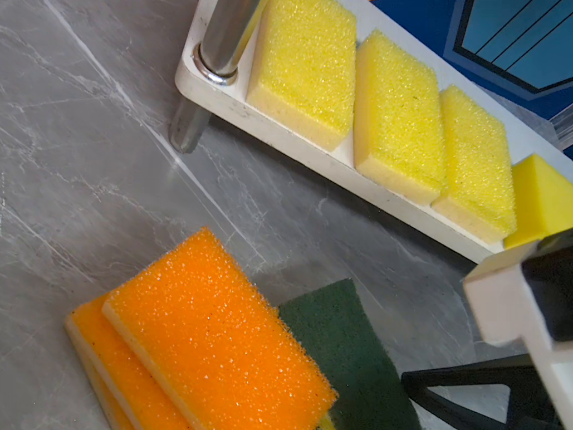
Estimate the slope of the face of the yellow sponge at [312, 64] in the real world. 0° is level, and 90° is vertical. 1°
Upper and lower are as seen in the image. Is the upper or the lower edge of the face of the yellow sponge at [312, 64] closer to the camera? The lower edge
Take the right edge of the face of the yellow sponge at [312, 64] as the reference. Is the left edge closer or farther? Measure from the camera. Closer
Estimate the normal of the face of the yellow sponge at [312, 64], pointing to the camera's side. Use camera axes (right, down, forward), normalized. [0.55, -0.49, -0.68]
